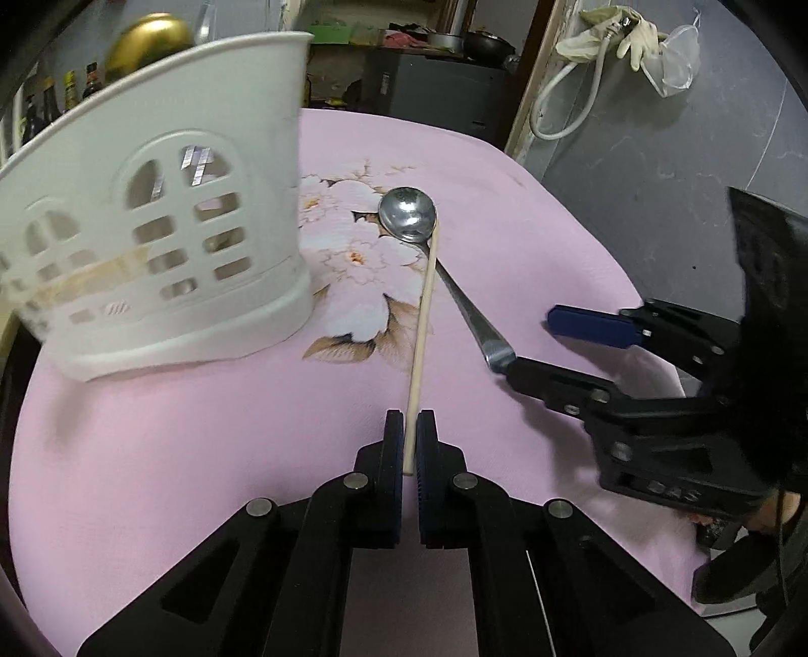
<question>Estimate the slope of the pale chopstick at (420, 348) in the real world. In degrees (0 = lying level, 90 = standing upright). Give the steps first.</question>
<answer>Ends: upper (435, 222); lower (403, 475)
Axis, lower to upper (right, down, forward): [0.13, -0.74, 0.66]
Up: [0.17, -0.61, -0.77]
Result: 2°</answer>
